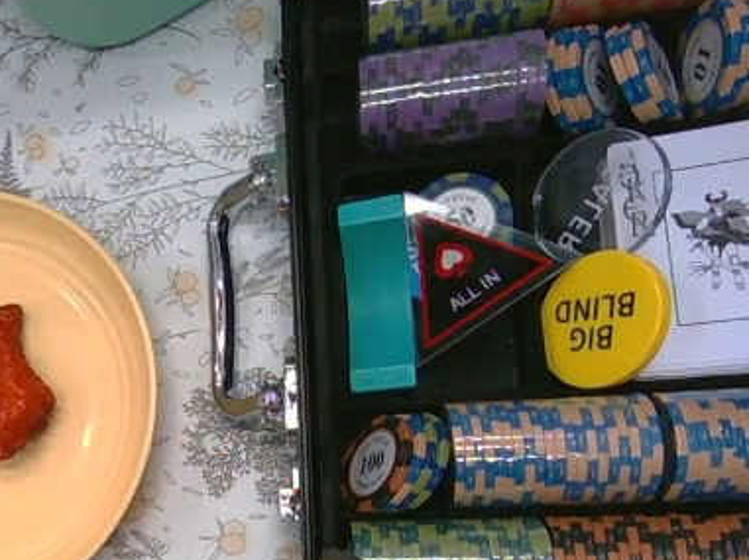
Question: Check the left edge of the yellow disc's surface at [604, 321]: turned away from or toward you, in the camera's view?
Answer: away from me

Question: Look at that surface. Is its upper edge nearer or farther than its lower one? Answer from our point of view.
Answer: farther

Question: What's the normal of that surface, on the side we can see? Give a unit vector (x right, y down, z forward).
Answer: [-0.73, -0.16, -0.67]

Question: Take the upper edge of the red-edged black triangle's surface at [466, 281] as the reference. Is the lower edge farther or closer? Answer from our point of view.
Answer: closer

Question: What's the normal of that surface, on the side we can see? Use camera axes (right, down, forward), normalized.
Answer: [-0.10, -0.19, -0.98]

